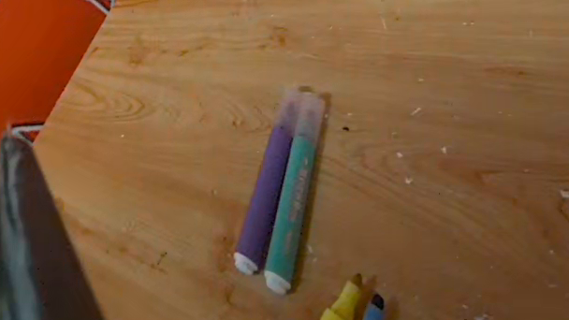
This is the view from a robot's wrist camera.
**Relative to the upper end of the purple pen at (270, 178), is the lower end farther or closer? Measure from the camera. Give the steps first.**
Ends: lower (245, 274); upper (293, 90)
Axis, upper to lower (right, down, forward): [-0.31, 0.84, -0.46]
Result: closer

